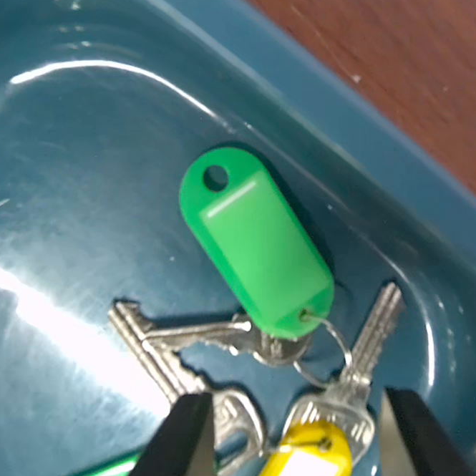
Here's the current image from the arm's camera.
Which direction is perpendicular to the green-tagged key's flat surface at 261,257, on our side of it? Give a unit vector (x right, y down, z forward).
[0.06, 0.27, -0.96]
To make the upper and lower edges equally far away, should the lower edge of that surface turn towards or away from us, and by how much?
Turn it 18 deg towards us.
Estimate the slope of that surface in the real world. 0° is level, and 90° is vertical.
2 deg.
